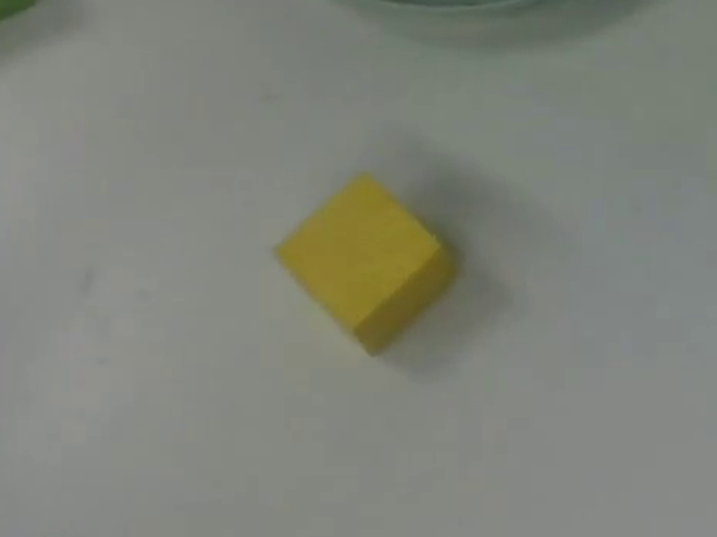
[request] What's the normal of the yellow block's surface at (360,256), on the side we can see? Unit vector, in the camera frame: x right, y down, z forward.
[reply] [-0.16, -0.24, -0.96]
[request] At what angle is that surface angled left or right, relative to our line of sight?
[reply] 9 deg left
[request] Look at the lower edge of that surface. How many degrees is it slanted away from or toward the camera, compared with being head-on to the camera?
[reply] 14 deg toward
